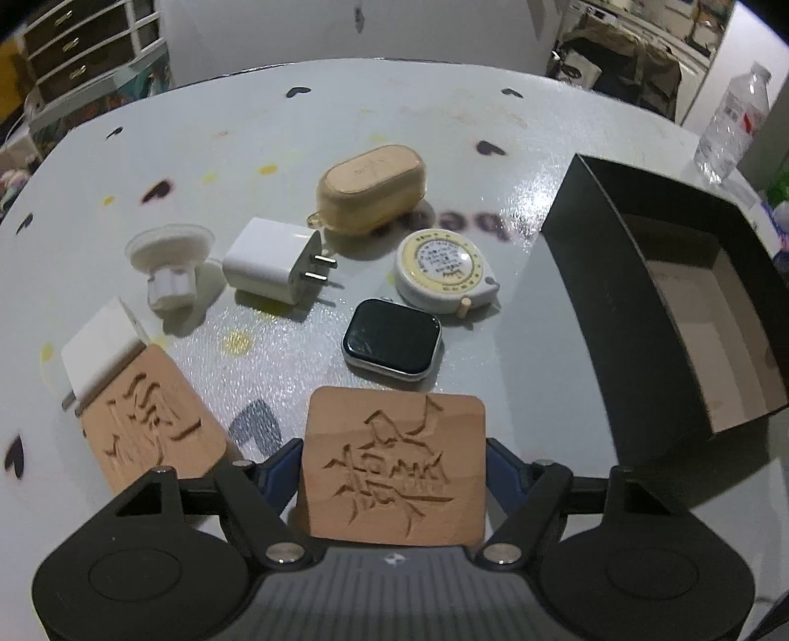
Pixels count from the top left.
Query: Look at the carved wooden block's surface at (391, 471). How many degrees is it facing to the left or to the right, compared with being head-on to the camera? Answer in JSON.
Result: {"direction": "right", "degrees": 1}
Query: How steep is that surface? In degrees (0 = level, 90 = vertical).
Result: 2°
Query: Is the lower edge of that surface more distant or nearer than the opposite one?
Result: nearer
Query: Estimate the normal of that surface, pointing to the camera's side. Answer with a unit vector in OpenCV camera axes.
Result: (0.03, -0.52, -0.85)
